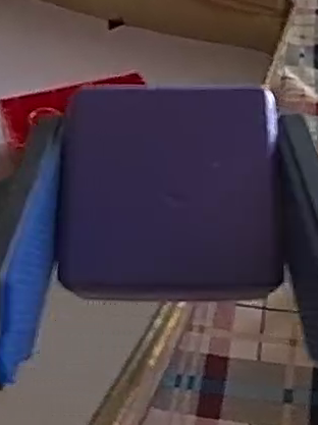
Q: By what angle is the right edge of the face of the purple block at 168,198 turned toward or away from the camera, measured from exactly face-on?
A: toward the camera by 1 degree
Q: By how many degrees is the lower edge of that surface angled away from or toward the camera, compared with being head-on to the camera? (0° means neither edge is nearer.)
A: toward the camera by 15 degrees
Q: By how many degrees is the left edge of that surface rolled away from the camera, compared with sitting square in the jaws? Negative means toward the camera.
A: 2
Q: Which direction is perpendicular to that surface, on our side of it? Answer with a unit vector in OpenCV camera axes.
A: x=-0.03, y=-0.24, z=-0.97
